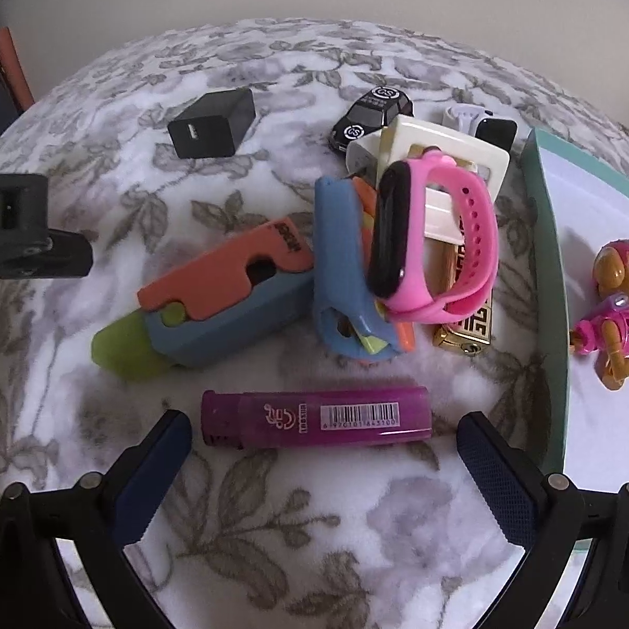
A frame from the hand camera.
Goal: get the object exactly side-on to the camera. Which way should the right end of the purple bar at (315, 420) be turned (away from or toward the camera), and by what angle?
turn it away from the camera by 1°

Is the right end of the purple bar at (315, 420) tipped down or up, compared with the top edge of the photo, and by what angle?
up by 2°

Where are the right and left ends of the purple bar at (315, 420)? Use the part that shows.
(430, 411) and (200, 420)

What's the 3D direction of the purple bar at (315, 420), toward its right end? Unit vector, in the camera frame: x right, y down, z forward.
[1.00, -0.04, 0.00]

